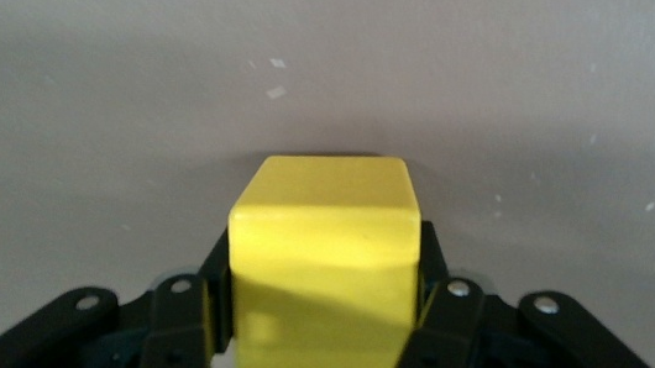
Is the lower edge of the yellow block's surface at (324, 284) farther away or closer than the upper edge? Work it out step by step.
Normal (right, down, forward): [-0.07, 0.30, -0.95]
Result: Farther away
